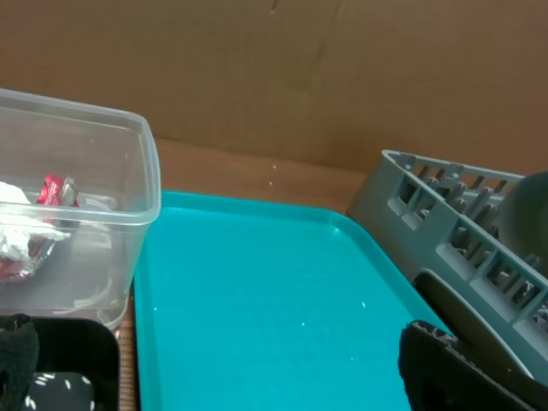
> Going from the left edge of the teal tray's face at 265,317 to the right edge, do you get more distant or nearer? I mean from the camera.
More distant.
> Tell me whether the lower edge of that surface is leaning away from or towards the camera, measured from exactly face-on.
Towards the camera.
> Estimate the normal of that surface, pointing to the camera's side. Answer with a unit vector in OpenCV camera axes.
(0.33, -0.82, -0.46)
